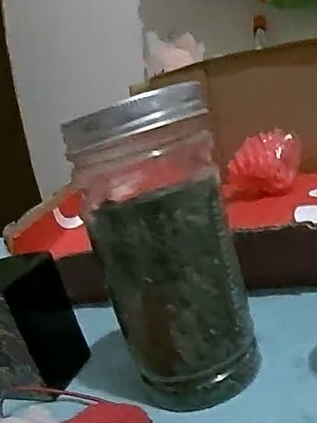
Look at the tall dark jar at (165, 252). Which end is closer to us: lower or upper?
upper
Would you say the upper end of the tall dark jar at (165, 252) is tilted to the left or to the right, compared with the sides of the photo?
left
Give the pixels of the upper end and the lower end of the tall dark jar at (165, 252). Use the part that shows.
(129, 97) and (214, 404)
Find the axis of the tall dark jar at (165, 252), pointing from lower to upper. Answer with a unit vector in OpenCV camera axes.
(-0.27, -0.94, -0.23)
